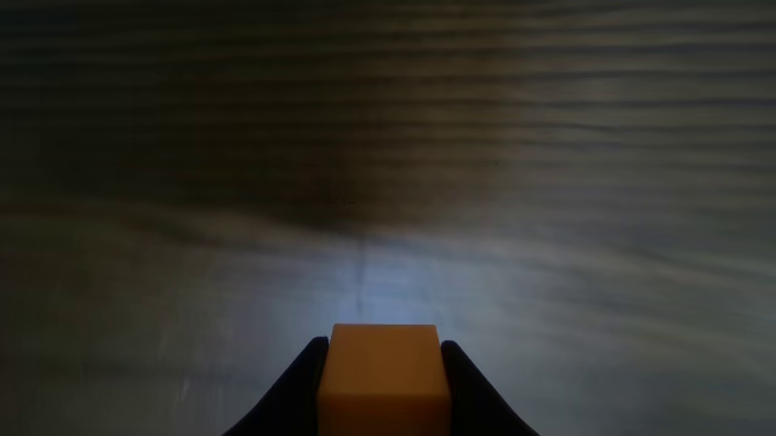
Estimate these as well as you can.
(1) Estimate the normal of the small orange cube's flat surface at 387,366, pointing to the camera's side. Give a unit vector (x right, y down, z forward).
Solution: [0.05, -0.93, -0.35]
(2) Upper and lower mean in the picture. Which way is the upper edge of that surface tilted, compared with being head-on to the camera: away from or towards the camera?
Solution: Away
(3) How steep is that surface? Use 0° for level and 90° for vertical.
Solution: 83 degrees
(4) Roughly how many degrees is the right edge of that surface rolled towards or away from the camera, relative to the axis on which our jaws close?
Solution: 3 degrees away
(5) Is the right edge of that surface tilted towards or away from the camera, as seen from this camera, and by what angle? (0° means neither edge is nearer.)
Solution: 5 degrees away
